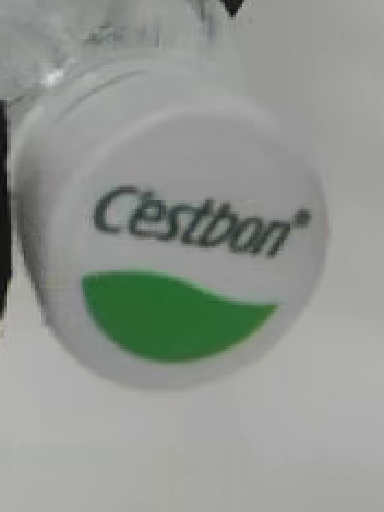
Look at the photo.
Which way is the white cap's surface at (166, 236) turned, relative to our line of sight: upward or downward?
down
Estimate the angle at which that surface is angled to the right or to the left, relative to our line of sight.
14 degrees right
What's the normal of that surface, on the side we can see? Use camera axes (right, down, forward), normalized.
(0.25, 0.34, -0.91)
